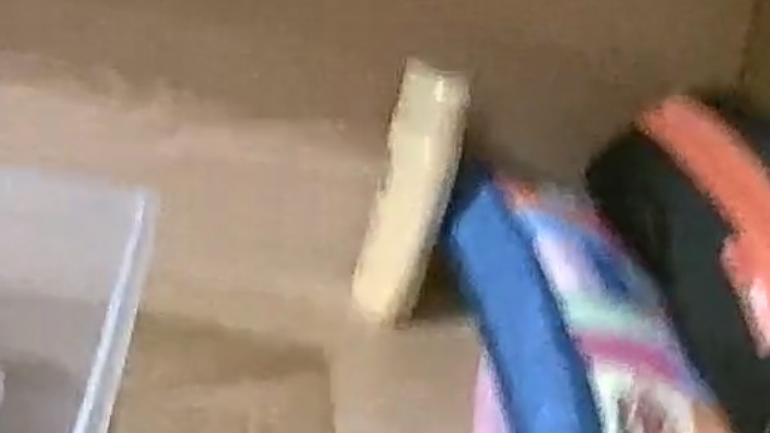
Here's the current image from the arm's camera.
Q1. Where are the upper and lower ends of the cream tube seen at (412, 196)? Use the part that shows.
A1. (442, 67) and (375, 323)

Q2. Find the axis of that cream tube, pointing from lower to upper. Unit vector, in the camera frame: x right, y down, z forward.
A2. x=0.26, y=-0.88, z=-0.39

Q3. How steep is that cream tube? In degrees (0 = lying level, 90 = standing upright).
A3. 88°

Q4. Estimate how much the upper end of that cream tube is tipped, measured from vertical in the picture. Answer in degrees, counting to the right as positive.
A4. 15

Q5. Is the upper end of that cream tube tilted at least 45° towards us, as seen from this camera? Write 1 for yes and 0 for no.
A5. 0

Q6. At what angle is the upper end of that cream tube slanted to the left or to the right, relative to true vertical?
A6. 0°

